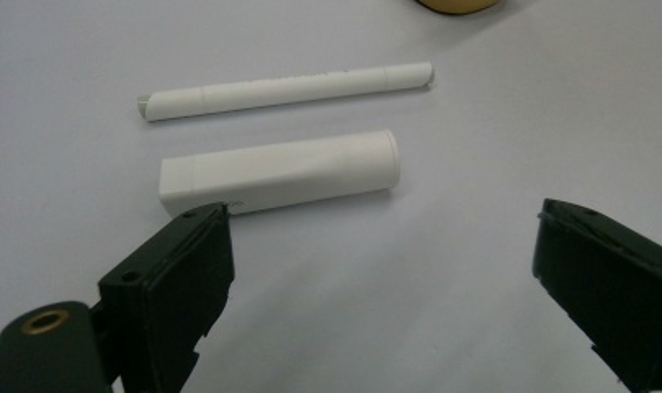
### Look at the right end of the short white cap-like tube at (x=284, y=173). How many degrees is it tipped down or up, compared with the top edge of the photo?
up by 7 deg

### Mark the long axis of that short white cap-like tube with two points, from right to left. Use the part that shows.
(x=398, y=160) and (x=158, y=188)

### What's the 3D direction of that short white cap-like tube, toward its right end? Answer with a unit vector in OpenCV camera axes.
x=0.99, y=-0.13, z=0.11

